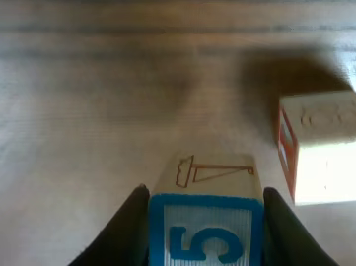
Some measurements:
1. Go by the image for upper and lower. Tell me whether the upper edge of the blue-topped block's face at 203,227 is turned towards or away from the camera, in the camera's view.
Towards the camera.
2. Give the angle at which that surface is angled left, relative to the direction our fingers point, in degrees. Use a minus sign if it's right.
2
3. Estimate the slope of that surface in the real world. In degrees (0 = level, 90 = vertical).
23°.
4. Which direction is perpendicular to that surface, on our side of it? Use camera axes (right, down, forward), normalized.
(-0.12, 0.30, -0.95)
